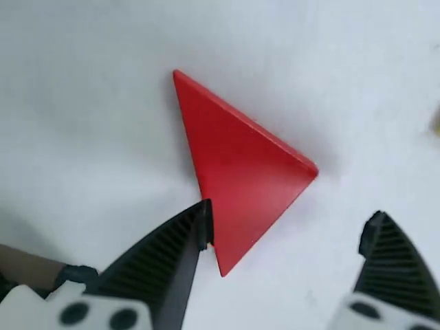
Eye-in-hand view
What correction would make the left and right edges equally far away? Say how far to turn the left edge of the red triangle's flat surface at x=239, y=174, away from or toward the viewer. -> Turn it 1° toward the viewer
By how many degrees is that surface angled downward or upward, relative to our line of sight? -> 26° downward
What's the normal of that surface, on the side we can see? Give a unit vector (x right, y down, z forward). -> x=-0.07, y=0.40, z=-0.91
